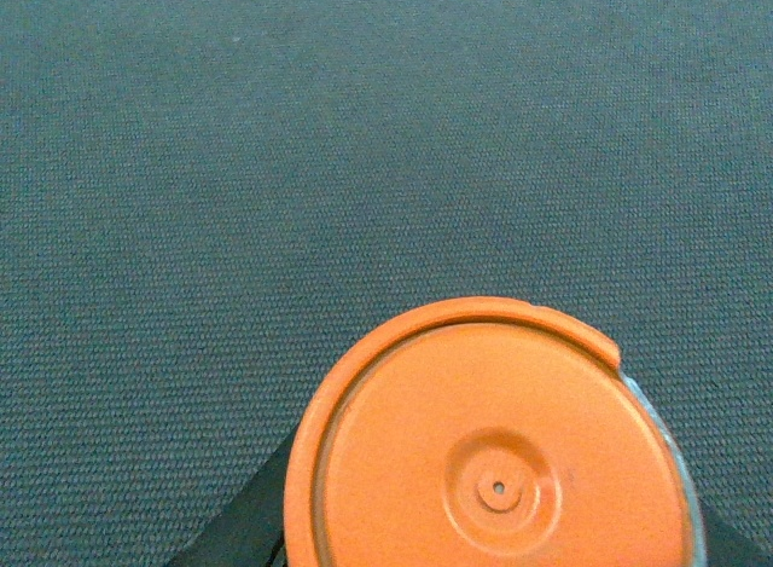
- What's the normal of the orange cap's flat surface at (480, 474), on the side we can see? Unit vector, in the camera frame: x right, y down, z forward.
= (-0.01, -0.35, -0.94)
